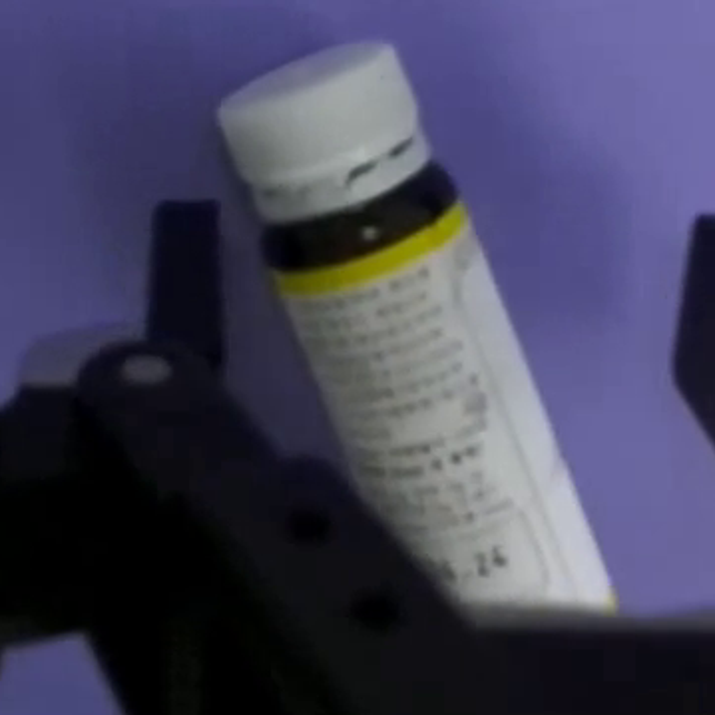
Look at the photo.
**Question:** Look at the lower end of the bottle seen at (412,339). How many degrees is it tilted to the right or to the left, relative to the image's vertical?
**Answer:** Right by 24 degrees

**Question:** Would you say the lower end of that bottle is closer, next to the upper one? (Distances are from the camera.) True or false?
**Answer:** False

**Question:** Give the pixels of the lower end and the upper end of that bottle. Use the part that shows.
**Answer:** (548,638) and (288,63)

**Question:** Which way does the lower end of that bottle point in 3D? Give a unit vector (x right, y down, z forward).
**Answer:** [0.39, 0.86, 0.32]

